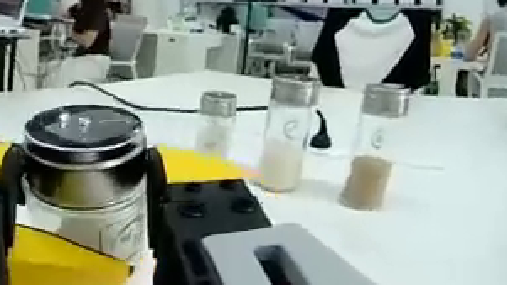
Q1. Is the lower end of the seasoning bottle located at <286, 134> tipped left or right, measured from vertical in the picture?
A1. left

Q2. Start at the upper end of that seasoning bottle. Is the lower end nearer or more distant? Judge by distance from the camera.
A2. more distant

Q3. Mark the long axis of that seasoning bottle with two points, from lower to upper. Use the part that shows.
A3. <274, 190> and <294, 77>

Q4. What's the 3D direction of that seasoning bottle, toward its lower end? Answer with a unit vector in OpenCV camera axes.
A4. x=-0.12, y=0.95, z=0.29

